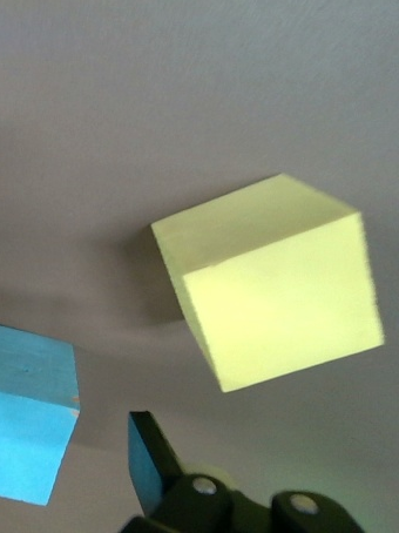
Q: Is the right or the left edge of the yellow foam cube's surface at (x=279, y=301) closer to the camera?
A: left
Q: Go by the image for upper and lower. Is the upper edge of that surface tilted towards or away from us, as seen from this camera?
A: towards
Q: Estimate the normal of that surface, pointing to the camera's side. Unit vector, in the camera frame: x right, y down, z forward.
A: x=0.25, y=0.39, z=-0.89
